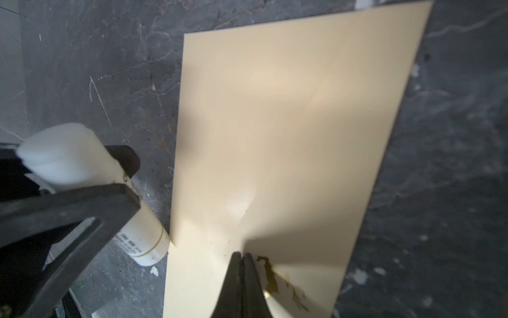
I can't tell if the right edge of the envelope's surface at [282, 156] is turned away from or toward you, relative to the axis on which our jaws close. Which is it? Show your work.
Normal (right, down, forward): x=-0.47, y=0.10, z=-0.88
Line between the fingertips: x=1.00, y=0.00, z=0.07
Result: Toward

